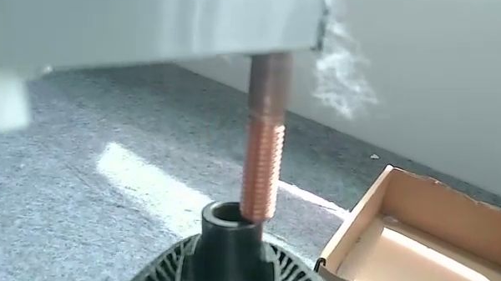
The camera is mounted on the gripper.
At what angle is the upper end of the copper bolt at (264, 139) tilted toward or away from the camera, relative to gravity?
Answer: 11° away
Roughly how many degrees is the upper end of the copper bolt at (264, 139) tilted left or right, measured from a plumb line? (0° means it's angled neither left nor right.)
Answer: 3° left
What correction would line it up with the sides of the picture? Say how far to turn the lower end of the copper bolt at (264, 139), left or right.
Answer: turn it 5° right
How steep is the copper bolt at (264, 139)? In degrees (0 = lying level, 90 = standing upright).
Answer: 78°
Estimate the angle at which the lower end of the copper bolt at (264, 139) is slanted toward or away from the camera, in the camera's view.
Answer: 17° away
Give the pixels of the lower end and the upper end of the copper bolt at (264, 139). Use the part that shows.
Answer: (256, 222) and (272, 51)
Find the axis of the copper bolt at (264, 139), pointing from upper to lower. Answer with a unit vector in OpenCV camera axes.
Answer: x=-0.07, y=0.96, z=0.28
